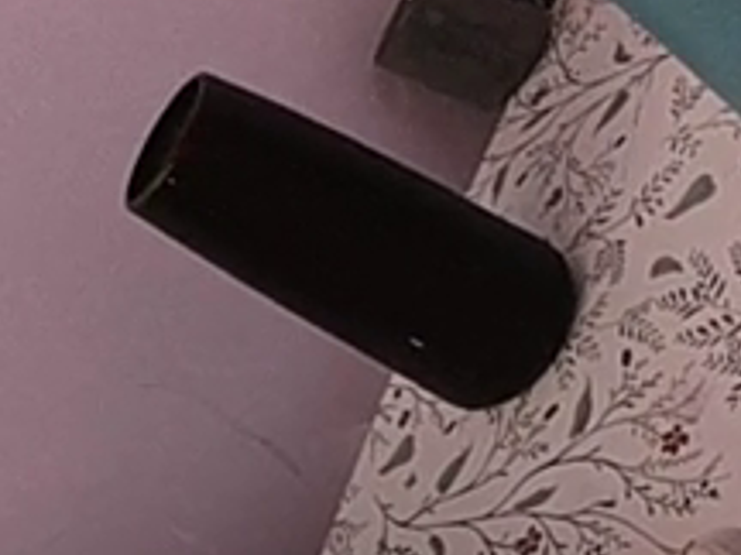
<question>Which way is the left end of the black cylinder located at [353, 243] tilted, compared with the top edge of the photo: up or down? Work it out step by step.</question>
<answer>Ends: left [149, 136]; right [555, 357]
Result: Up</answer>
